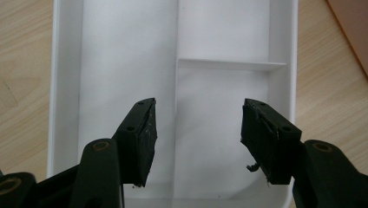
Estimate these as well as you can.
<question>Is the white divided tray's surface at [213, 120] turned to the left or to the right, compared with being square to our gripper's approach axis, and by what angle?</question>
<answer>3 deg to the right</answer>
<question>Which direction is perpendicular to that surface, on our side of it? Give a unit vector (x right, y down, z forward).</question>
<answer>(0.06, -0.02, -1.00)</answer>
